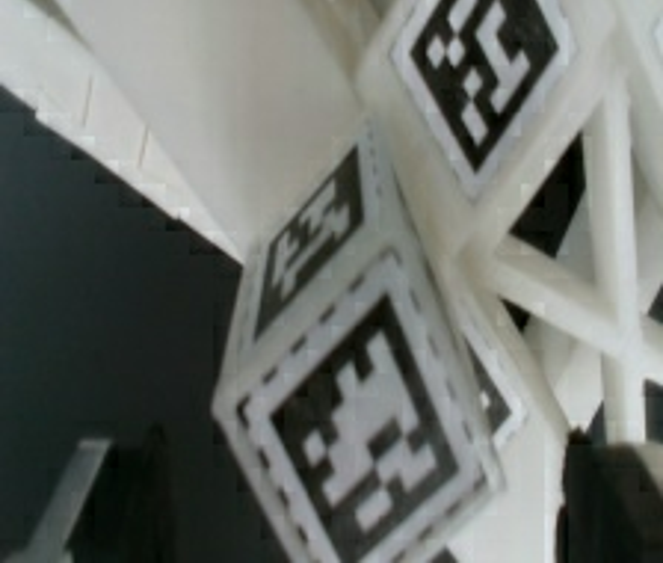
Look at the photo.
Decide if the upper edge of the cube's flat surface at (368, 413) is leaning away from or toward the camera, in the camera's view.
toward

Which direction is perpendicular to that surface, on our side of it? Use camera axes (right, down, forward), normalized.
x=0.01, y=0.45, z=-0.89

